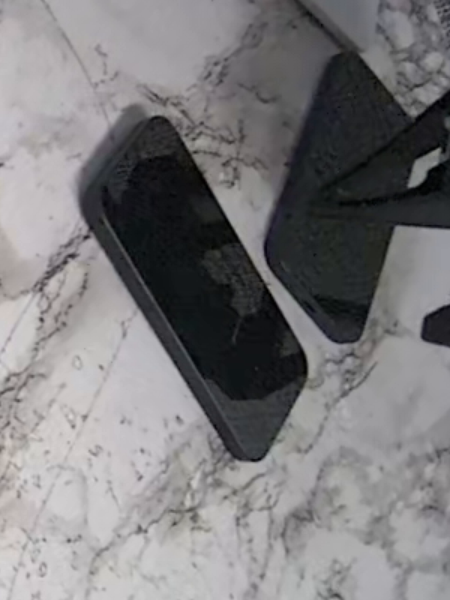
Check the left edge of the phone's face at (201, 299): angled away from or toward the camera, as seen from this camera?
Toward the camera.
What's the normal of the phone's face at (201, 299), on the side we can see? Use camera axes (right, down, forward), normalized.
(0.85, -0.13, -0.51)
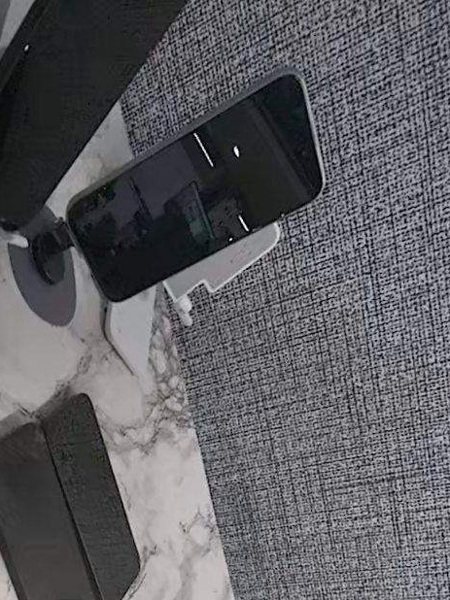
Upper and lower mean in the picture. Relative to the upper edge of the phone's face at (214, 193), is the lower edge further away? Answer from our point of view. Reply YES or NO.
YES
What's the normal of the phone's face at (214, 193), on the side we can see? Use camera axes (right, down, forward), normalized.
(0.09, 0.49, -0.87)
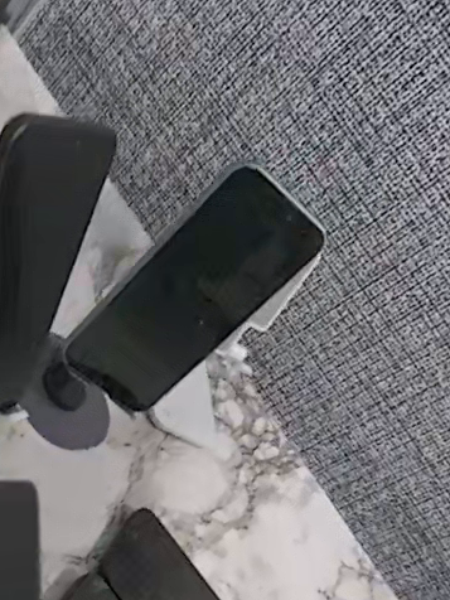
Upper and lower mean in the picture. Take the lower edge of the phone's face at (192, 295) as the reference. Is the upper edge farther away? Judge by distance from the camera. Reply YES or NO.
NO
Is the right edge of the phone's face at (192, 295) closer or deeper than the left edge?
Deeper.
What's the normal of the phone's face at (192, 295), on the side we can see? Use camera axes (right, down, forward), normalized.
(0.16, 0.54, -0.82)
